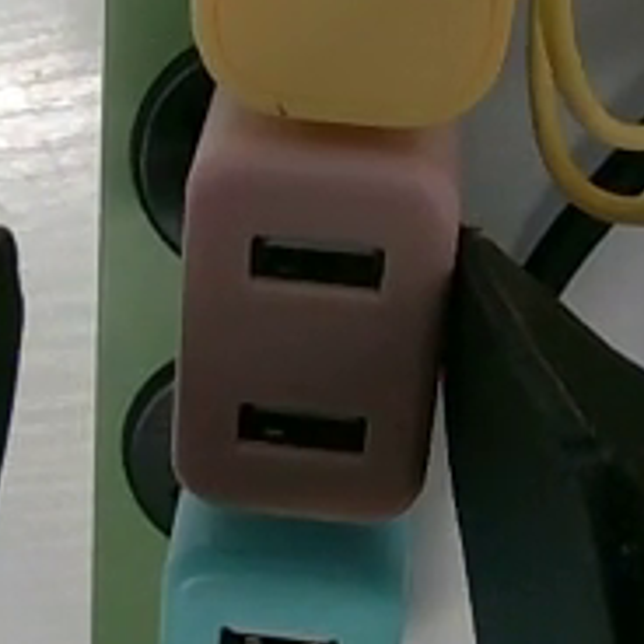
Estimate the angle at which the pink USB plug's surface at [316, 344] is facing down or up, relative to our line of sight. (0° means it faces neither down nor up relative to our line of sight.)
down by 26°
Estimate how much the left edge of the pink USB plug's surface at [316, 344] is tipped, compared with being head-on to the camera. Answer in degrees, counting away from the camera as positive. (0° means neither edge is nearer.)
4
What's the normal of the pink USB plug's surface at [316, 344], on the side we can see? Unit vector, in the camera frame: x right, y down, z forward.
x=-0.06, y=0.43, z=-0.90
